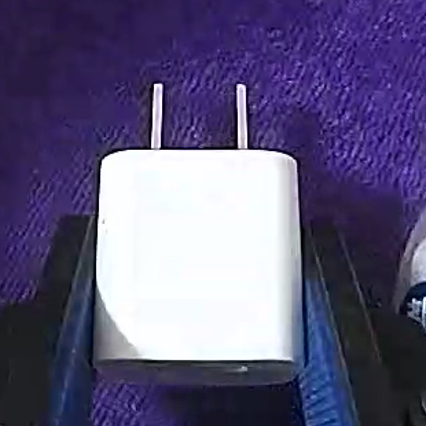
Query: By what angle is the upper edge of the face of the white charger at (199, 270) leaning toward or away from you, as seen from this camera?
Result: 13 degrees away from me.
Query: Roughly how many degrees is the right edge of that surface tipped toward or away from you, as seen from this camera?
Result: 2 degrees toward me.
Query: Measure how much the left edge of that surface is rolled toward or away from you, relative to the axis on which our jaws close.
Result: 2 degrees away from me.
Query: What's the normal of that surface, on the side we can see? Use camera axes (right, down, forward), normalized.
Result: (-0.02, -0.29, -0.96)
